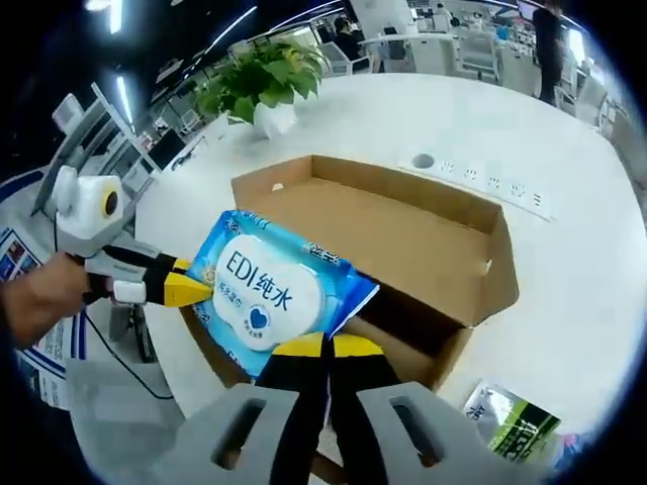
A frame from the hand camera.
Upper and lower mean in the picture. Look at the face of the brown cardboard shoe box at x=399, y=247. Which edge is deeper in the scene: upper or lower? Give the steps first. Normal (right, down, forward): (-0.02, -0.82, -0.57)
Result: The upper edge.
